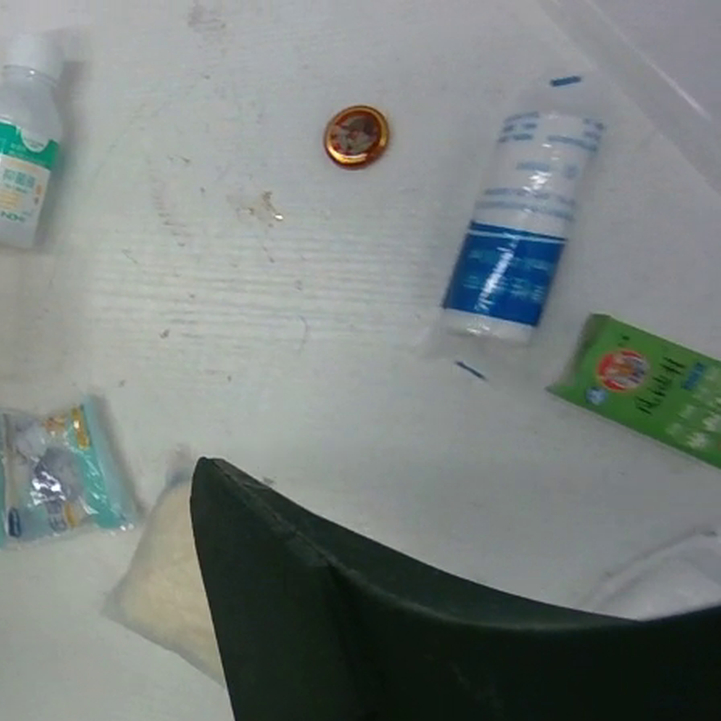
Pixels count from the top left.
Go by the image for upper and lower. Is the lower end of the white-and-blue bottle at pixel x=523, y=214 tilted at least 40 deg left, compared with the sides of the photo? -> no
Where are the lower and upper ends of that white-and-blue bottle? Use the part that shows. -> x=482, y=337 and x=570, y=75
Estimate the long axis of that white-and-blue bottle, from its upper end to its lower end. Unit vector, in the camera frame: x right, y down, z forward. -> (-0.26, 0.96, 0.05)
